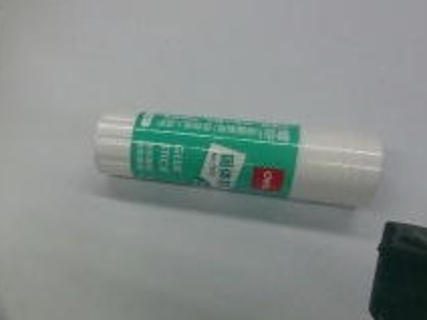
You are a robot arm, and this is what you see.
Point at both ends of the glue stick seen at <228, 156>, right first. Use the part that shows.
<379, 173> and <95, 141>

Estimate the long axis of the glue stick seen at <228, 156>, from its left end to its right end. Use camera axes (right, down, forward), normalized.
(0.99, 0.13, -0.08)

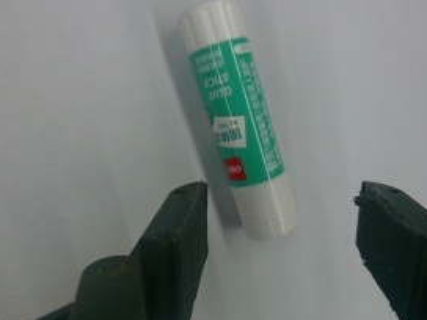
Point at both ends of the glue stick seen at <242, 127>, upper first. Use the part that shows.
<208, 3> and <272, 237>

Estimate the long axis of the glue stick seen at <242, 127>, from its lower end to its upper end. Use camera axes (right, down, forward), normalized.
(-0.28, -0.95, -0.16)

